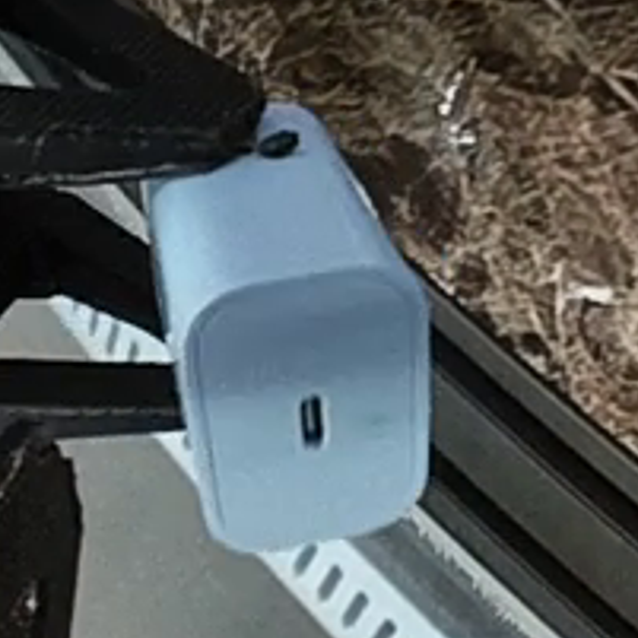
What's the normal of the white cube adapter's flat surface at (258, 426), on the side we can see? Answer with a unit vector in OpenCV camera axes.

(0.17, 0.57, -0.80)

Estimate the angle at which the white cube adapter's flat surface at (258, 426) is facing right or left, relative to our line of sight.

9° right.

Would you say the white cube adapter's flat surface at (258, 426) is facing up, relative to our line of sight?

No.

